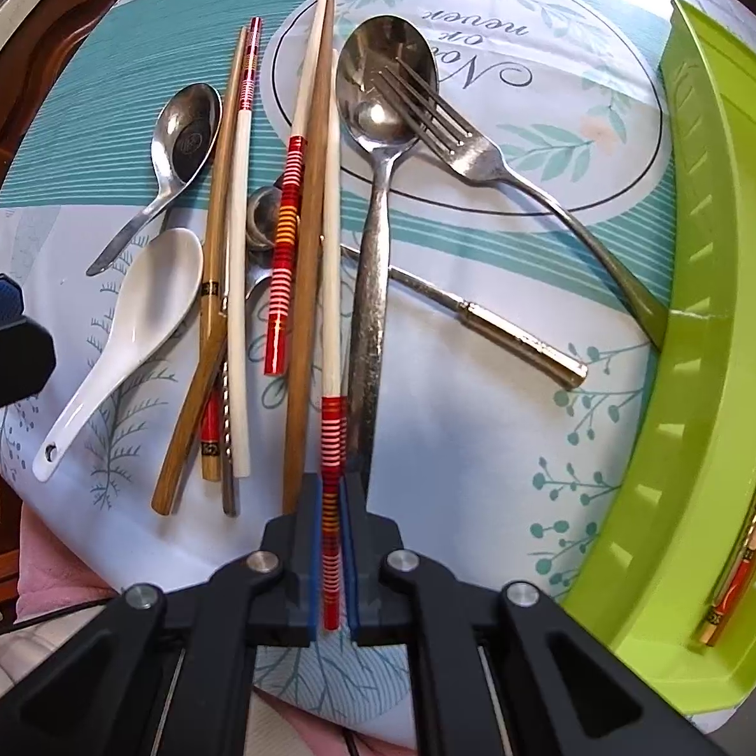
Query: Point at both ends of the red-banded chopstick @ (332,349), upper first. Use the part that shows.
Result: (332,70) and (330,630)
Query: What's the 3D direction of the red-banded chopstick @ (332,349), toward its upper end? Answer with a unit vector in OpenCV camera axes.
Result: (0.00, -1.00, 0.03)
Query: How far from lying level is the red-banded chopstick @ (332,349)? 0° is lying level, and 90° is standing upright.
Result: 0°
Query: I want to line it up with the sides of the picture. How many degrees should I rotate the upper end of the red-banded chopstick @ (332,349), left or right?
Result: 0°
